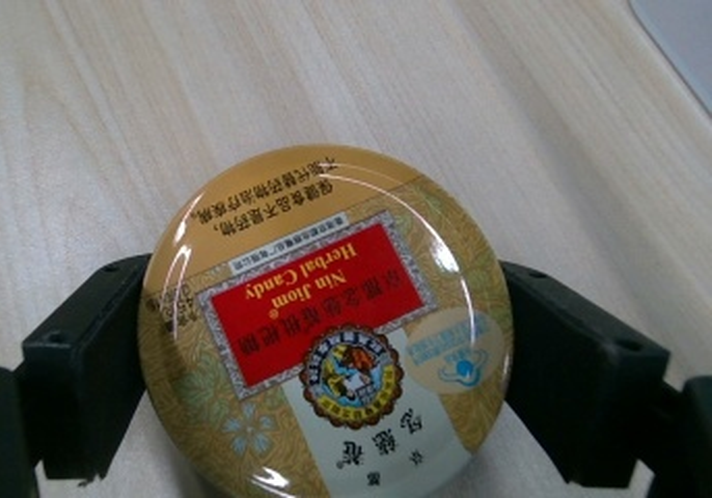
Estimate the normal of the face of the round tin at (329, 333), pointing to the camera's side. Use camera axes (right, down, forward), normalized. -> (0.16, -0.19, -0.97)
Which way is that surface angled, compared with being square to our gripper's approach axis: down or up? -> Up.
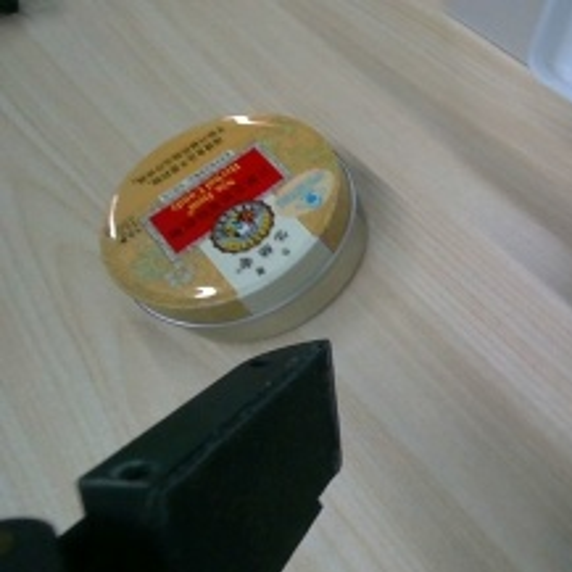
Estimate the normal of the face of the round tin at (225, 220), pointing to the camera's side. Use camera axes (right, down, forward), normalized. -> (-0.43, -0.48, -0.76)
